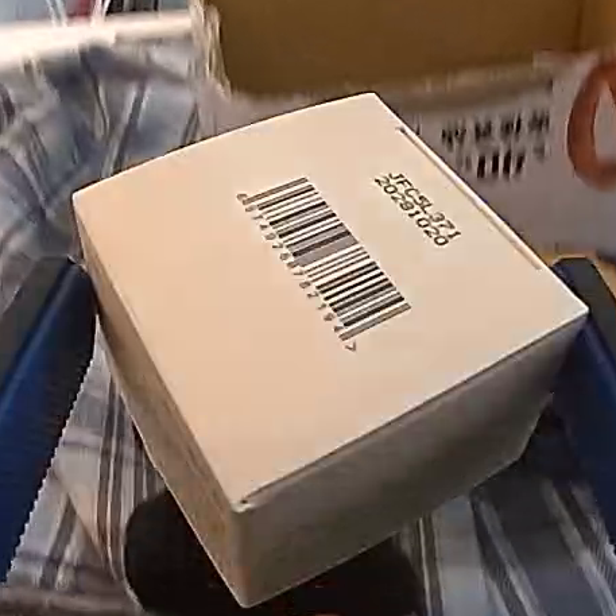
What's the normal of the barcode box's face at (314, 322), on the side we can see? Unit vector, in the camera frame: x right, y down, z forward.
(0.04, -0.54, -0.84)

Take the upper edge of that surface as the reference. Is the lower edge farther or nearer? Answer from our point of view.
Nearer.

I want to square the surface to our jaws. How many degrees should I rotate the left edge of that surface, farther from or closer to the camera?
Turn it farther from the camera by 2°.

